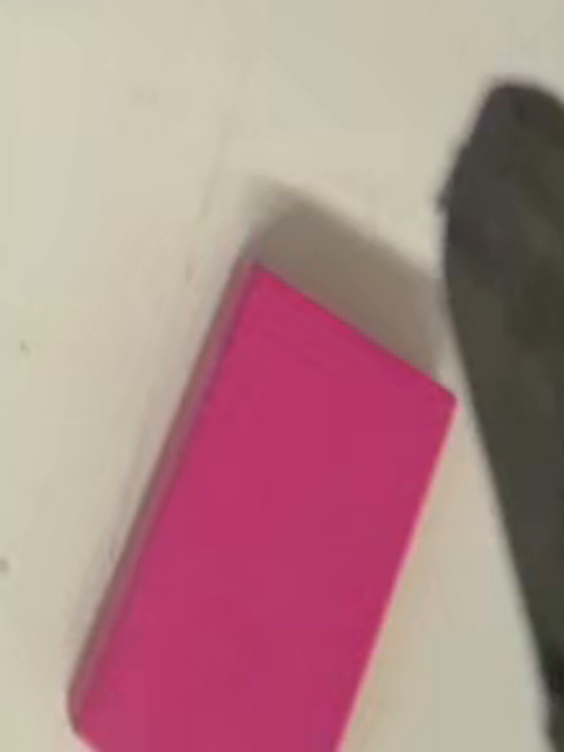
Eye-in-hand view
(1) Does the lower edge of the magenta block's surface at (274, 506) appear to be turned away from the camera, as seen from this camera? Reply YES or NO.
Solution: YES
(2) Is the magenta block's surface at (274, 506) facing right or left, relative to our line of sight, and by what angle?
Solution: Right by 11 deg.
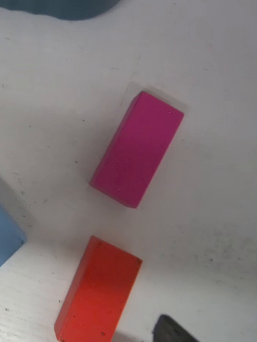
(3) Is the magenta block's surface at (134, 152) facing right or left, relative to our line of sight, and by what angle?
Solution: Right by 24 deg.
